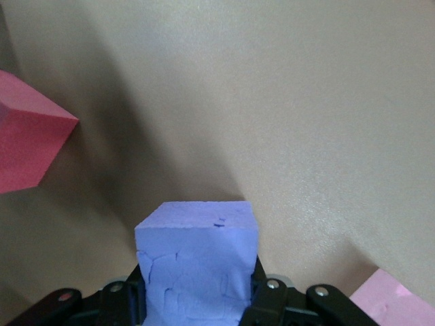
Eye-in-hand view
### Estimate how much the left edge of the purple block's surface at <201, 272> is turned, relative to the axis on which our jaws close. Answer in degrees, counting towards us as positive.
-2

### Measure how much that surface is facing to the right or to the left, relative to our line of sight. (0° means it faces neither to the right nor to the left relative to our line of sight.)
left by 6 deg

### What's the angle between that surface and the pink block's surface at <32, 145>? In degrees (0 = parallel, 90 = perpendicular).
89 deg

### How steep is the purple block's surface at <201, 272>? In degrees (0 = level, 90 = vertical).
1 deg

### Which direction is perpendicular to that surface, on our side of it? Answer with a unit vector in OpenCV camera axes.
[-0.04, 0.05, -1.00]

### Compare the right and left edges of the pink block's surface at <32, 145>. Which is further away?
right

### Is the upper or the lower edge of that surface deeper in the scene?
lower

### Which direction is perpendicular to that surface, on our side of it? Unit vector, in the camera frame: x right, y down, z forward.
[0.83, 0.56, 0.01]

